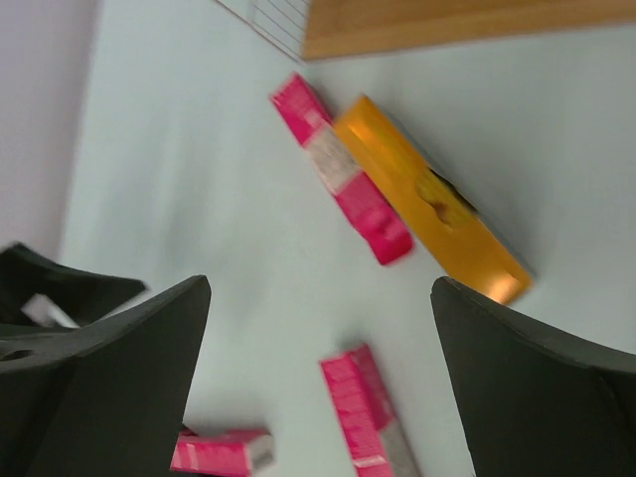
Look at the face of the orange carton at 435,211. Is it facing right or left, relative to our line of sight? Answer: Left
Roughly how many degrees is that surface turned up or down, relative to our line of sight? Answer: 5° up
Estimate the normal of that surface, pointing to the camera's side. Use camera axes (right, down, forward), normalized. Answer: [-0.57, -0.02, -0.82]
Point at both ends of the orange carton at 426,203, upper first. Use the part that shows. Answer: 347,111 and 510,301
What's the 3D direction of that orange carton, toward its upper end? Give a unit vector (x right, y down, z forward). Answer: [-0.52, -0.76, 0.38]
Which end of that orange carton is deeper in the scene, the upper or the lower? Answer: Upper
